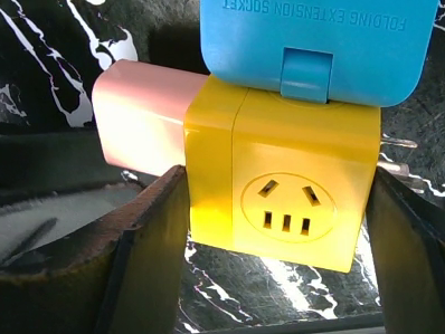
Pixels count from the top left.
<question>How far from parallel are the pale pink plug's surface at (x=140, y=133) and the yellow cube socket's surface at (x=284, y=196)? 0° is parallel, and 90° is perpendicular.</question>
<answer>4 deg</answer>
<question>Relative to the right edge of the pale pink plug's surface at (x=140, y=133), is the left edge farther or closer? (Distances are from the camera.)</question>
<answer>Farther</answer>
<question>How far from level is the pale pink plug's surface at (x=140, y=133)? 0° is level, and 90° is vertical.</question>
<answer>5 deg</answer>
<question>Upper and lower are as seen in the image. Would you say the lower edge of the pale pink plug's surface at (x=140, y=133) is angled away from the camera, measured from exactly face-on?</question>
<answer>Yes</answer>
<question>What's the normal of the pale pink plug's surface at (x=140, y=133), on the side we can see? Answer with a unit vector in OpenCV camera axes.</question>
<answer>(-0.34, 0.58, -0.74)</answer>
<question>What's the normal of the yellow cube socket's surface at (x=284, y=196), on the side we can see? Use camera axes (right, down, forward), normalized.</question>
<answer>(-0.29, 0.62, -0.73)</answer>
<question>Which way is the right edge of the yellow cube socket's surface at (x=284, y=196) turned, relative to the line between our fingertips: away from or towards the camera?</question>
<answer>Towards the camera</answer>
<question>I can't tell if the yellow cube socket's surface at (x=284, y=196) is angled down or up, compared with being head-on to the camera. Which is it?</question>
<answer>Down</answer>
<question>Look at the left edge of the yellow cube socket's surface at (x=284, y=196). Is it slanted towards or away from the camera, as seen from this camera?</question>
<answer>Away from the camera</answer>
